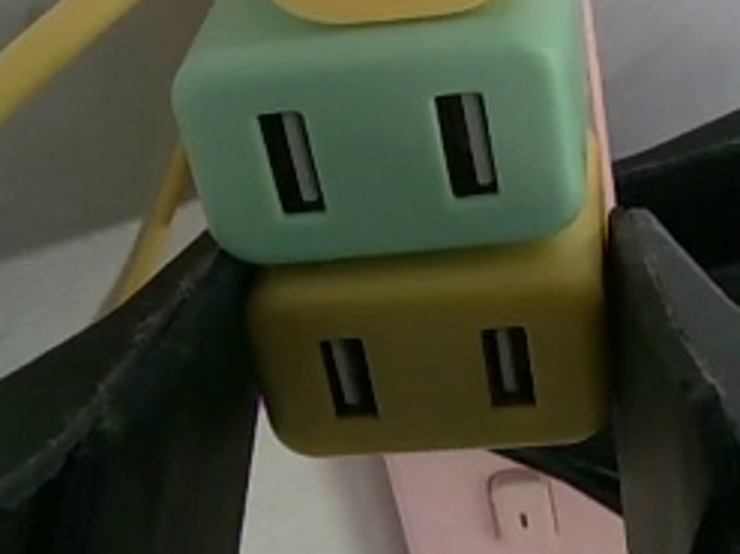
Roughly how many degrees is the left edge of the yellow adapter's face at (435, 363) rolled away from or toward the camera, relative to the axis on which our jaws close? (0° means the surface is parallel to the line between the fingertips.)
0 deg

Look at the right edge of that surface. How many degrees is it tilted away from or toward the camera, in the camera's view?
3 deg toward the camera

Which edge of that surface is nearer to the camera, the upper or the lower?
The upper edge

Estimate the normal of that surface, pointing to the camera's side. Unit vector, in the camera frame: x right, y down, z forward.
(-0.08, 0.58, -0.81)

